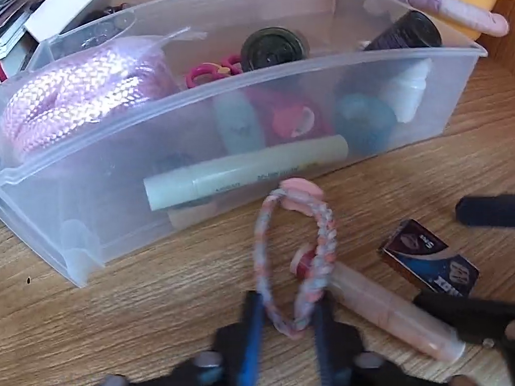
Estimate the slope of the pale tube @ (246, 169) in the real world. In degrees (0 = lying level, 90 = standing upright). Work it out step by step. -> Ends: left (147, 197); right (348, 146)
Axis, right to left (right, down, forward): x=-0.90, y=0.25, z=-0.36
Up: x=-0.05, y=-0.63, z=-0.77
Result: 10 degrees
